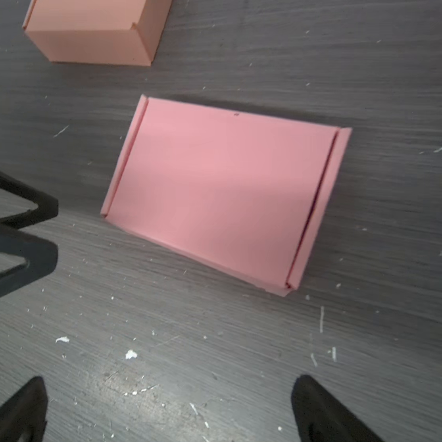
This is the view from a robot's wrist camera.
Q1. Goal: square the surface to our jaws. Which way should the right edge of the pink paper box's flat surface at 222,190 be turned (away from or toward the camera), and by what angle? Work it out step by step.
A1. Normal (right, down, forward): [-0.17, -0.22, -0.96]
Line between the fingertips: [0.98, 0.00, 0.19]
Result: turn it 20° away from the camera

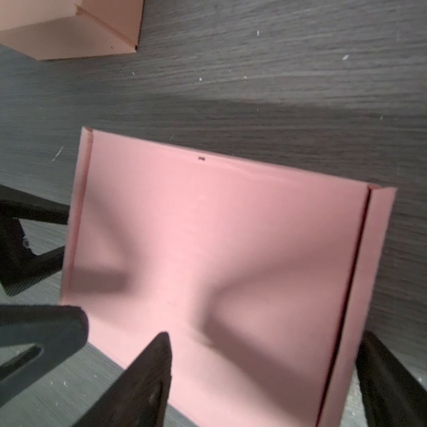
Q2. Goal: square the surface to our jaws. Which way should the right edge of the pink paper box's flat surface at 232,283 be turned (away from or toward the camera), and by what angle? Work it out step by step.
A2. Normal (right, down, forward): [-0.61, 0.03, -0.79]
Line between the fingertips: [0.98, 0.00, -0.18]
Result: turn it 27° away from the camera

